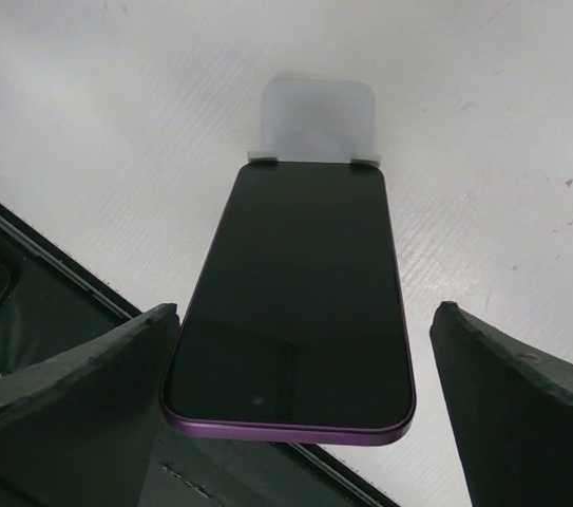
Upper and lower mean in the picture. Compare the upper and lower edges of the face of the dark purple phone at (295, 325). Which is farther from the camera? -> Upper
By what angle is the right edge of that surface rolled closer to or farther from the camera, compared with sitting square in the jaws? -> Farther by 1°
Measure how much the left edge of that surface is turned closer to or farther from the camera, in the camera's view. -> Farther by 1°
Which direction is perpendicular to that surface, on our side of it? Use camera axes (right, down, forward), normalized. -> [-0.02, -0.79, -0.61]
